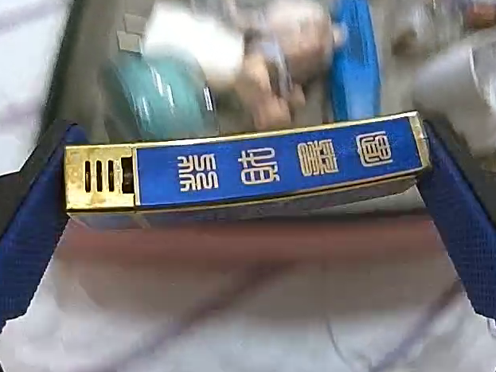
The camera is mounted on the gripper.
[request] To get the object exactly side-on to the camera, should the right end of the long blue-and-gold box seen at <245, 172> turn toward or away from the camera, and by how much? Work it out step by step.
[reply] Ends: right <429, 141>; left <60, 186>
Axis, left to right (right, down, forward): [0.99, -0.13, 0.05]
Result: turn it toward the camera by 3°
